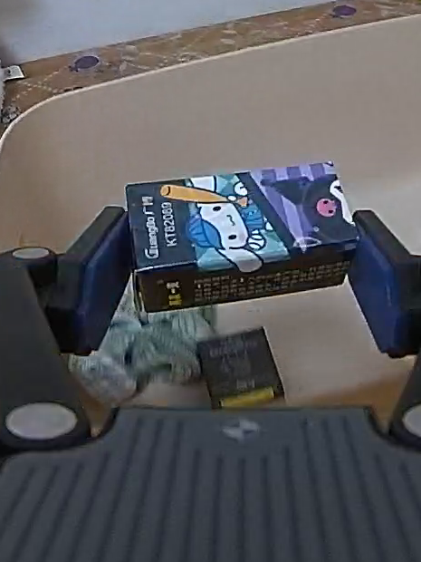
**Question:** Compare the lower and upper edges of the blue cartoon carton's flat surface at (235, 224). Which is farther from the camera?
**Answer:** Upper.

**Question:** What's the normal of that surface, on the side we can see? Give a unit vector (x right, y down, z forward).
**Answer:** (0.00, -0.51, -0.86)

